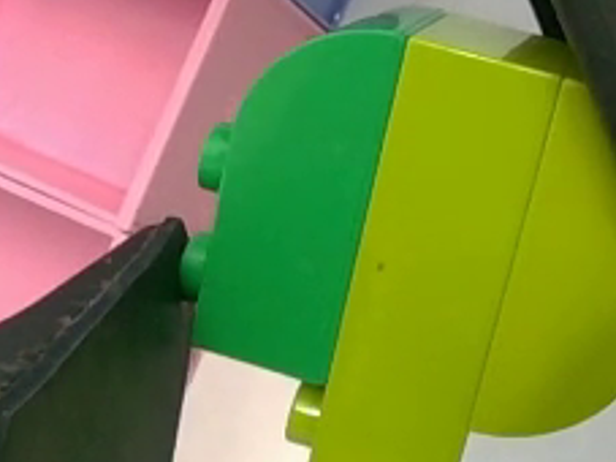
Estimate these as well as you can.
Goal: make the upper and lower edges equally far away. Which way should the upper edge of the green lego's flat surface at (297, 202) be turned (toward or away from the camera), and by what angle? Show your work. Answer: Normal (right, down, forward): (-0.33, 0.22, -0.92)
Result: Turn it 12 degrees away from the camera
